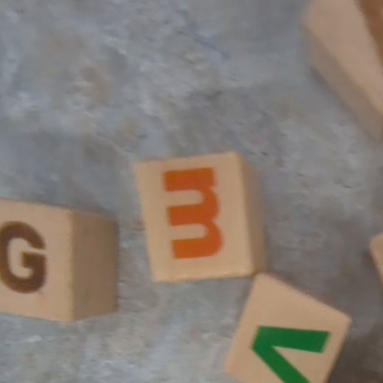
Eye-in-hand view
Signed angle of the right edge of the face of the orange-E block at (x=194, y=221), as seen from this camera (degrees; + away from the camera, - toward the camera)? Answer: -18
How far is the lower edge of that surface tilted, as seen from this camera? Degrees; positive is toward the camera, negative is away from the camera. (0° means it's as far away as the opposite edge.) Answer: 4
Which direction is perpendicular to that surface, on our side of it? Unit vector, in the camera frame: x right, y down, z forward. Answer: (-0.31, -0.11, -0.94)
